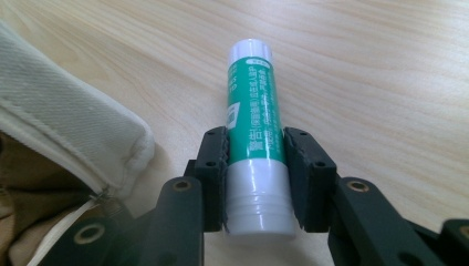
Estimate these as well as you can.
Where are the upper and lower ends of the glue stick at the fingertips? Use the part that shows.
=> 250,38 and 260,242
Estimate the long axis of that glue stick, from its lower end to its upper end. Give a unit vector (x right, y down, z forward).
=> x=0.00, y=-0.86, z=0.51
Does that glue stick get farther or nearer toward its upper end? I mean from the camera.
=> Farther.
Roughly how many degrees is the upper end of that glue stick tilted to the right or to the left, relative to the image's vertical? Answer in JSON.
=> {"direction": "left", "degrees": 3}
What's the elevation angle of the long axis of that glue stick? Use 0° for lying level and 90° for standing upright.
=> 0°.
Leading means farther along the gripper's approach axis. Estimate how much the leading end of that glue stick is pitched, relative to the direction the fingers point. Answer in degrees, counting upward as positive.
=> 41
